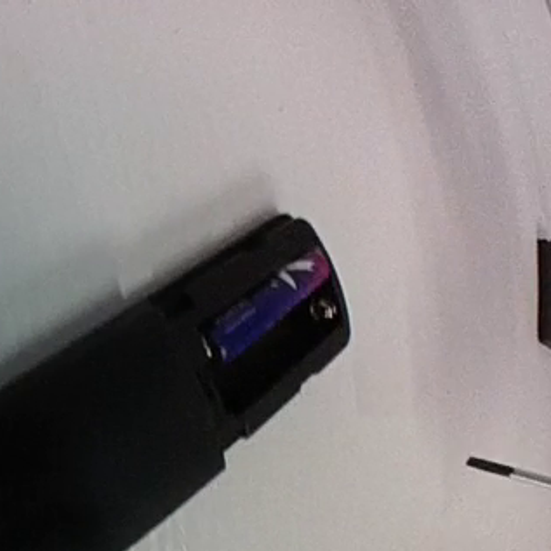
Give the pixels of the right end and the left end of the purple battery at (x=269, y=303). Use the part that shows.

(x=326, y=256) and (x=212, y=349)

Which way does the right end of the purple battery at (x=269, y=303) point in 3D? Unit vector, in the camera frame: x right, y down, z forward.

[0.56, -0.43, 0.71]

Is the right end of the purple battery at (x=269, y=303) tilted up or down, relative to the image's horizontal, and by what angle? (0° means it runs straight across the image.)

up by 39 deg

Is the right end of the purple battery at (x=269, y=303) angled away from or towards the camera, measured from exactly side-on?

away from the camera

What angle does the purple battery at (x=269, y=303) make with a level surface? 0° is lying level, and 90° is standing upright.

0 deg

